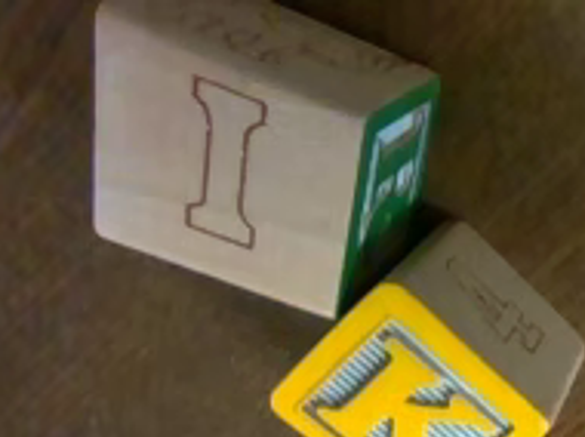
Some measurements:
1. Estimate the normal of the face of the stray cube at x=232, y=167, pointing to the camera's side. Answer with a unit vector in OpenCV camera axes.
(-0.39, 0.32, -0.86)
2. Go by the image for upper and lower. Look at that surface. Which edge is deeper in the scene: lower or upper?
Lower
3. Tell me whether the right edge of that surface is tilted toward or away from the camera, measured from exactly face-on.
Toward
